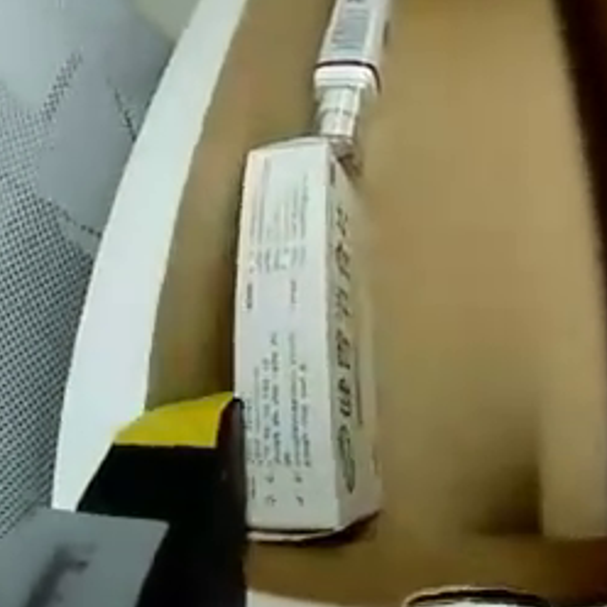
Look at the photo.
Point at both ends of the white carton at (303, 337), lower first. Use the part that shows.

(312, 534) and (308, 138)

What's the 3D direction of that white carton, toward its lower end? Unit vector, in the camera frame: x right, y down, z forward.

x=-0.01, y=0.95, z=-0.31

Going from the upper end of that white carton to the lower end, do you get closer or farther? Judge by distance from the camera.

Closer

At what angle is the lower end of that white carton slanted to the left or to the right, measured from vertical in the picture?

1 deg right

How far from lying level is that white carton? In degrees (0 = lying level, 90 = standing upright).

0 deg

